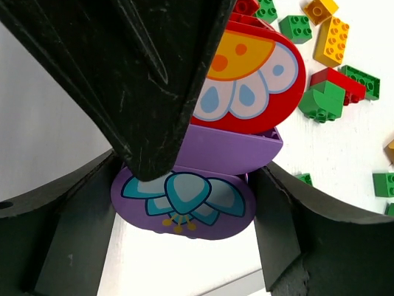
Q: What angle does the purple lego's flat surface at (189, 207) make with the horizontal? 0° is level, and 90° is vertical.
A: 37°.
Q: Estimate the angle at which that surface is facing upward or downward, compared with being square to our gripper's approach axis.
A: Up by 30°.
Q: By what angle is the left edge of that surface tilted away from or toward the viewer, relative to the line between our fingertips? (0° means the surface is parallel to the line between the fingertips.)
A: Away by 1°.
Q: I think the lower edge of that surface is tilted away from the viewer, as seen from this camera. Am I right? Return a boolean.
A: True
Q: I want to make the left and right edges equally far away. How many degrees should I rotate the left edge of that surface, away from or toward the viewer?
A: Turn it toward the viewer by 4°.
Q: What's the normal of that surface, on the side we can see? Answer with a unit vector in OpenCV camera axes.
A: (-0.03, 0.44, -0.90)
